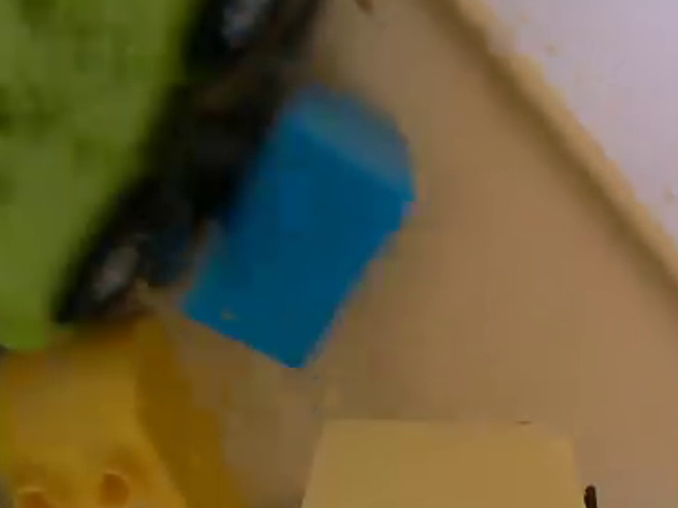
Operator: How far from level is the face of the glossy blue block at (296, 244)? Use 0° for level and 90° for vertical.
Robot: 1 degree
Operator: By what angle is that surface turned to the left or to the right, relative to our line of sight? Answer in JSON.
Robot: {"direction": "left", "degrees": 14}
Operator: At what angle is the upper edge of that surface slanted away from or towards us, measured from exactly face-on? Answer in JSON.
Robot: {"direction": "towards", "degrees": 20}
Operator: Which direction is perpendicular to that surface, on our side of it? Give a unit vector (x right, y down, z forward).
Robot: [-0.17, 0.34, -0.92]
